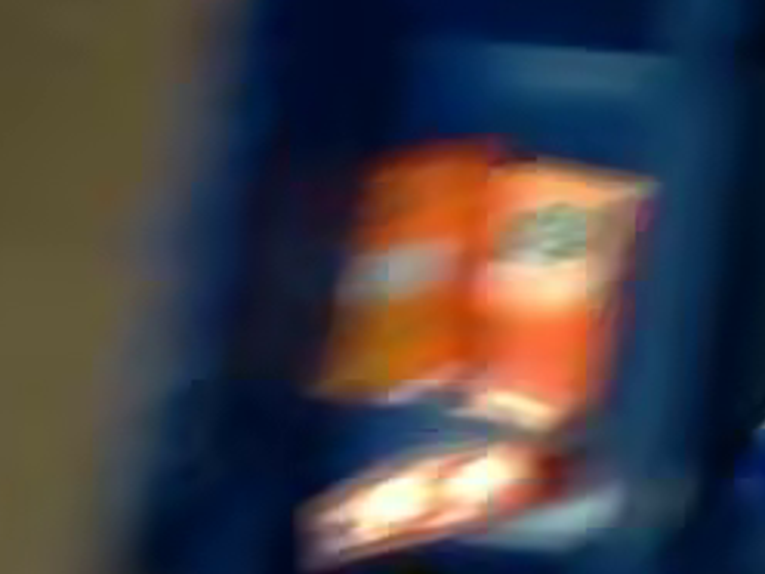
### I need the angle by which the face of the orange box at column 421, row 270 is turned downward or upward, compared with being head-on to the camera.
16° upward

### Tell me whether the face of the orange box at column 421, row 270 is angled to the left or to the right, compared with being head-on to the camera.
to the left

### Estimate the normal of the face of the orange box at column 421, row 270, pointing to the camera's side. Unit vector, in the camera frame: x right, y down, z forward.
x=-0.50, y=-0.22, z=-0.84

